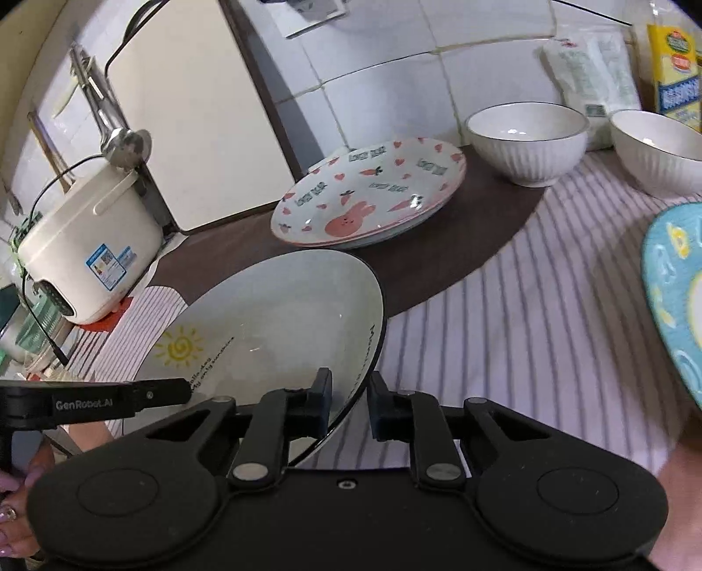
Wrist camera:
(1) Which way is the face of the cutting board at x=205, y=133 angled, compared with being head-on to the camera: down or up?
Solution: Down
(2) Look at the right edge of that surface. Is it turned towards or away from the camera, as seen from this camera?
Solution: Towards
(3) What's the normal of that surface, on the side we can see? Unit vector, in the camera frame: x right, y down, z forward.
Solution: (-0.29, 0.61, -0.74)
